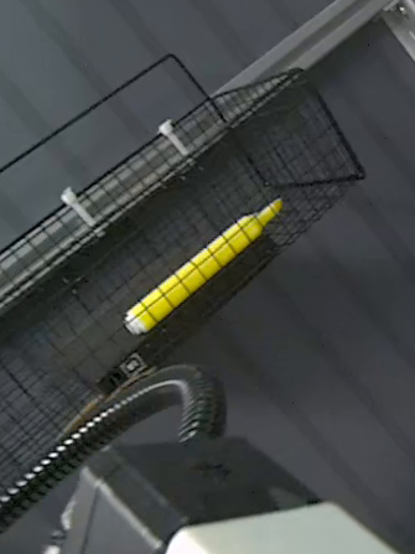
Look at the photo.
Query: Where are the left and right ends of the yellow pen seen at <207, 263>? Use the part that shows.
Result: <128, 328> and <282, 201>
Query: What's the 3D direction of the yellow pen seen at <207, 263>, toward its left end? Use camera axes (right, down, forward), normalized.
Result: x=-0.74, y=0.61, z=-0.30
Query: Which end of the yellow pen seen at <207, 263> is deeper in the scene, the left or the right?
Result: Right
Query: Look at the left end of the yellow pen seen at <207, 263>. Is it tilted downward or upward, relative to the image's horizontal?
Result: Down
